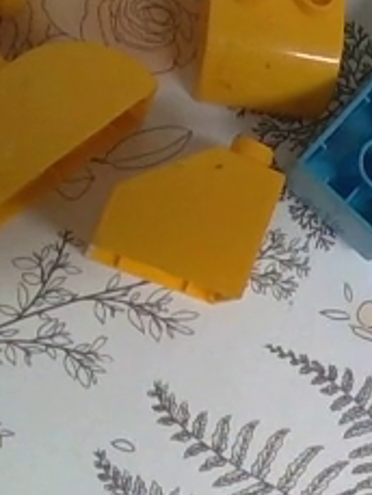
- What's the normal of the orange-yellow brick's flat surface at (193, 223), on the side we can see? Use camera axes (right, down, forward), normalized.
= [0.13, -0.10, -0.99]
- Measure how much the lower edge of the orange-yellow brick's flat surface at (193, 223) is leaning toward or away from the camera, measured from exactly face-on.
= toward the camera by 8°
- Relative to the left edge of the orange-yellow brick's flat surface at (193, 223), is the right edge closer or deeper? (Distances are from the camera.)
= deeper
